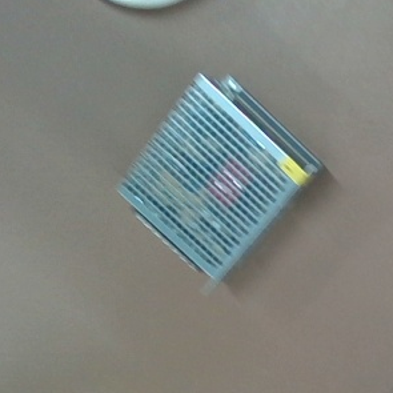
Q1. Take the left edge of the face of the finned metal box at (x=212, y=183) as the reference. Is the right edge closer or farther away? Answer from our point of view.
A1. Closer

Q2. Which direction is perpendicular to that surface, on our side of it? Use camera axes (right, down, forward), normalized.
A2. [-0.51, 0.11, -0.85]

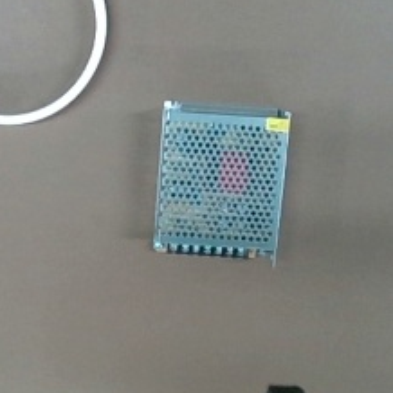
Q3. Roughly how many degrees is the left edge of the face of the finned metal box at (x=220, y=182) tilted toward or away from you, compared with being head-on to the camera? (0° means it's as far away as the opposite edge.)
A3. Toward by 6 degrees

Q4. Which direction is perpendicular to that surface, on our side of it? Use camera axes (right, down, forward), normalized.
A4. [0.07, 0.25, -0.97]

